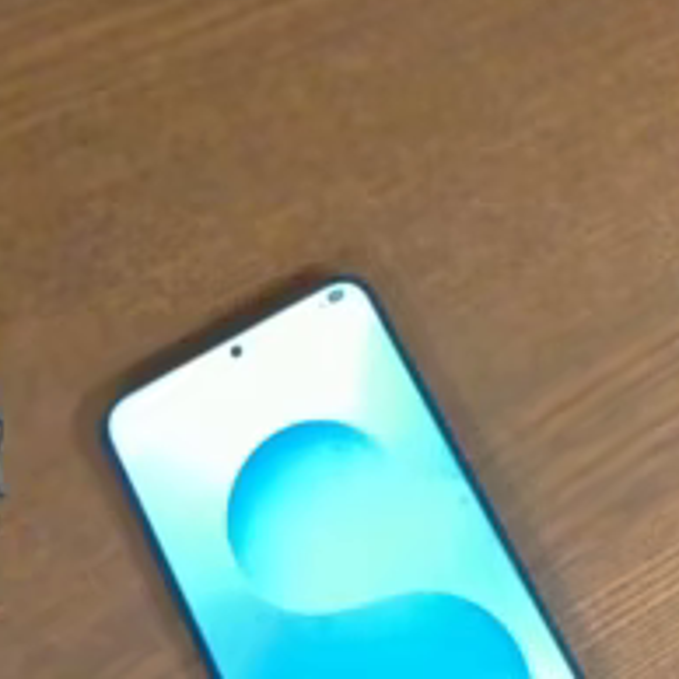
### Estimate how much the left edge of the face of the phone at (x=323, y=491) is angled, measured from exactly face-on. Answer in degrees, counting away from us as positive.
1

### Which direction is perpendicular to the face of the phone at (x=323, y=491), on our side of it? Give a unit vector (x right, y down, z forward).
(-0.01, -0.10, -0.99)

